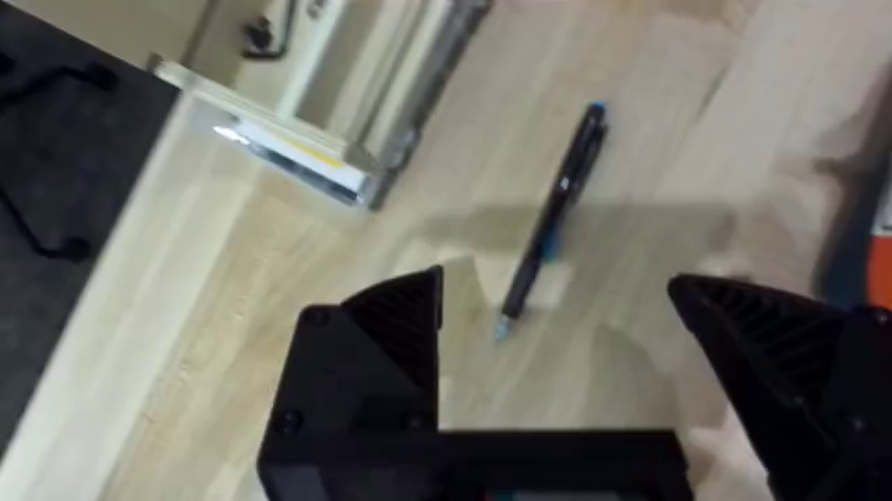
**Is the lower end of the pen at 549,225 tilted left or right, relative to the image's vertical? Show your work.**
Ends: lower 496,338; upper 605,104
Result: left

